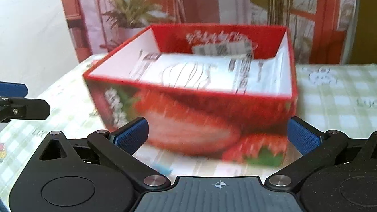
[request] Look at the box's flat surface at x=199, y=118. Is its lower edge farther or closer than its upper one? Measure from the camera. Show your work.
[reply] Normal (right, down, forward): [-0.34, 0.63, -0.70]
Result: Farther.
